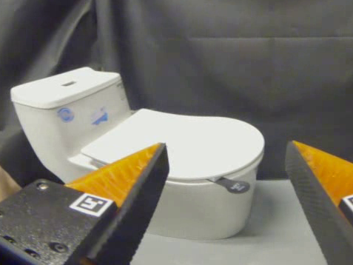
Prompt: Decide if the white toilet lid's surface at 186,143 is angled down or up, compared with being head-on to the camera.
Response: Up

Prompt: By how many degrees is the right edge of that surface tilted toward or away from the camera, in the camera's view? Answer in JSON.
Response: {"direction": "toward", "degrees": 7}

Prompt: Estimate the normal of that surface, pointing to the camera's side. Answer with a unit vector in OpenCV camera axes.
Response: (-0.08, -0.85, -0.52)

